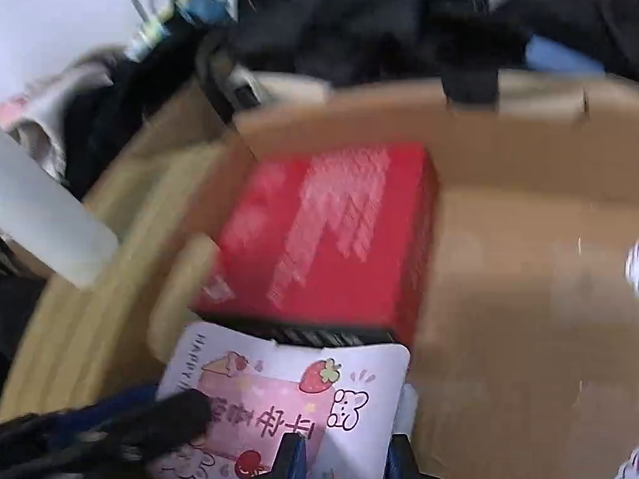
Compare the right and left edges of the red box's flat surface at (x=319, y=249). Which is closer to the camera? the right edge
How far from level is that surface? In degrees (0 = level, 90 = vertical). 1°
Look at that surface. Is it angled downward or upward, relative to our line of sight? upward
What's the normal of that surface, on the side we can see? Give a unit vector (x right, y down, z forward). [-0.37, -0.59, -0.72]
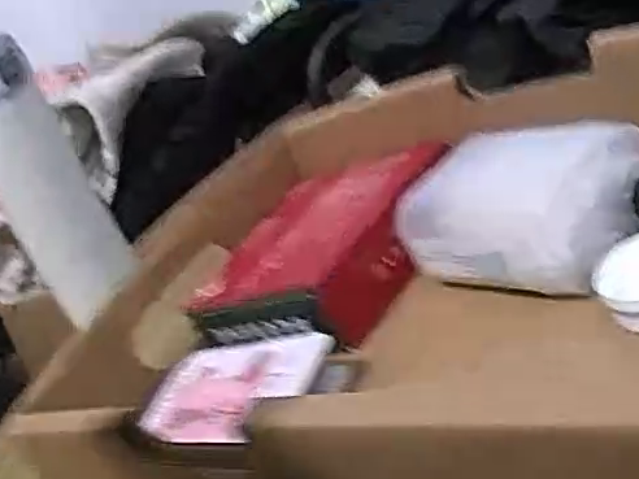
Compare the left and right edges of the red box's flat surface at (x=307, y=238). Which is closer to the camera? the right edge
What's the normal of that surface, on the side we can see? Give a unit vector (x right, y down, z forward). [-0.51, -0.79, -0.34]
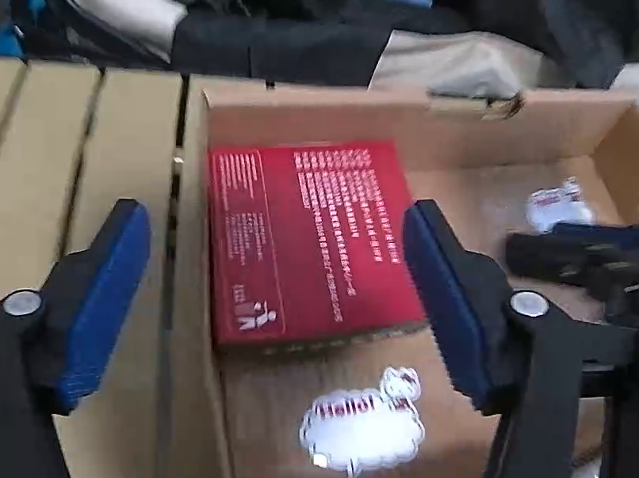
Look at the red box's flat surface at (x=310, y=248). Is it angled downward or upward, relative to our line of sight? upward
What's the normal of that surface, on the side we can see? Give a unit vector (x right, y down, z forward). [0.23, -0.42, -0.88]
